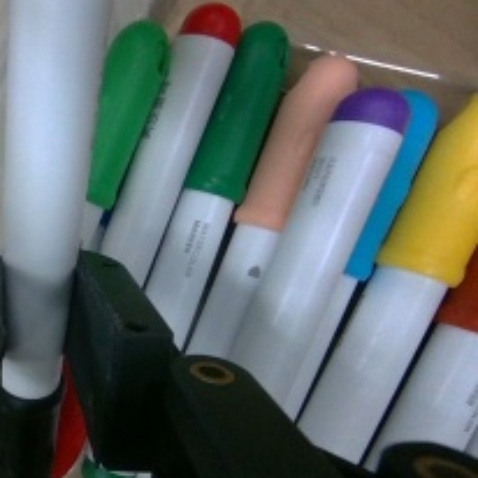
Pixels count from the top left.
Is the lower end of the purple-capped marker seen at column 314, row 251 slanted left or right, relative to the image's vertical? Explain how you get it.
Ends: lower column 251, row 391; upper column 386, row 90
Result: left
